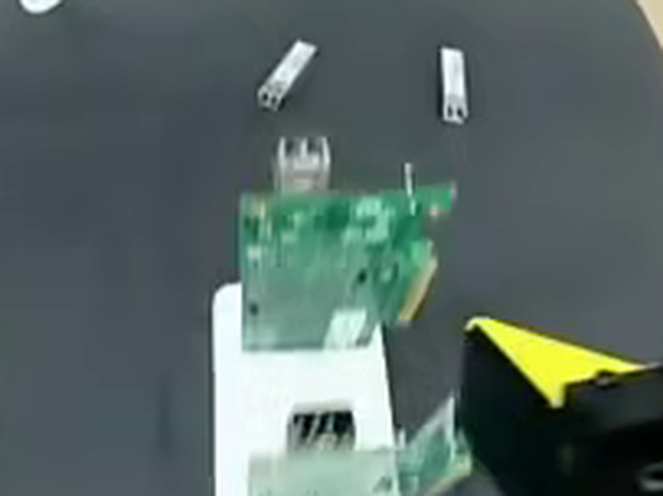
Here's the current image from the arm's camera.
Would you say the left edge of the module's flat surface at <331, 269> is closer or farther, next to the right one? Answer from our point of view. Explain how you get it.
Normal (right, down, forward): [0.10, 0.86, -0.49]
Result: closer
